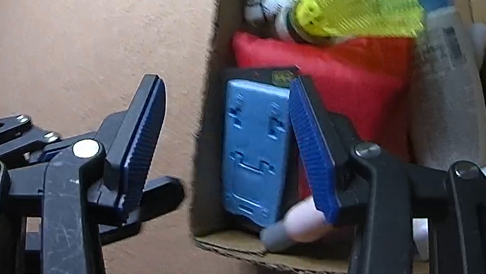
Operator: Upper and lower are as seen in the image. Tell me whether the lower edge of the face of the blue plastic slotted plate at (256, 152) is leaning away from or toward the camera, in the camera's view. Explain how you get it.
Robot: Normal (right, down, forward): (-0.62, 0.18, -0.77)
Result: Away
